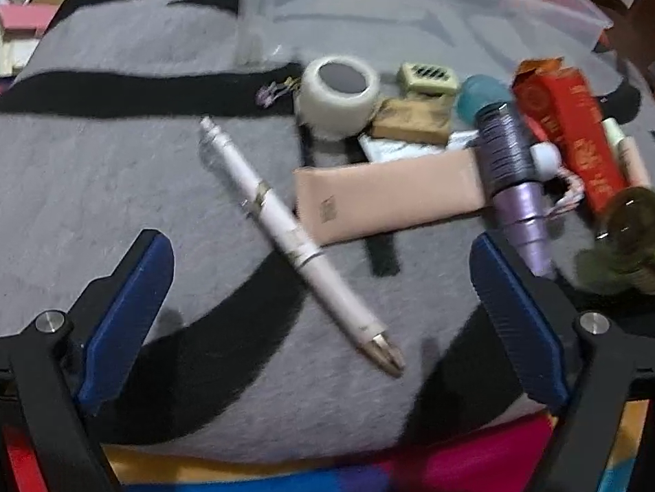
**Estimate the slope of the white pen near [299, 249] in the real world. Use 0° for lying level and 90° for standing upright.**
1°.

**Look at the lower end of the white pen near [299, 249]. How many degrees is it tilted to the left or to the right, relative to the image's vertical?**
Right by 38°.

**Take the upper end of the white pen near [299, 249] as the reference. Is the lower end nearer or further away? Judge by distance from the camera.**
Nearer.

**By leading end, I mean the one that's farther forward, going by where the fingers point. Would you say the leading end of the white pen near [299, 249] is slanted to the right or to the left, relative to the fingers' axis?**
Left.

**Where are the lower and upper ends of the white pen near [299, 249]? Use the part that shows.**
[403, 373] and [202, 118]

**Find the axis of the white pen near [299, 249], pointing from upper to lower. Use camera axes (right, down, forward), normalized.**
(0.60, 0.73, -0.34)

